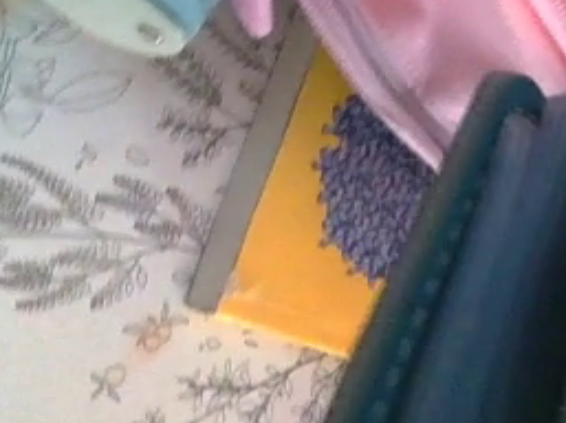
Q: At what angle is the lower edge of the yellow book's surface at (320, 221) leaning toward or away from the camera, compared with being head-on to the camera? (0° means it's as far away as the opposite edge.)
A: 10 degrees away
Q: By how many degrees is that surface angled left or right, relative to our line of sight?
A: 45 degrees right
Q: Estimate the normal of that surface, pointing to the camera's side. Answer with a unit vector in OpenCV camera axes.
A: (0.67, 0.11, -0.74)
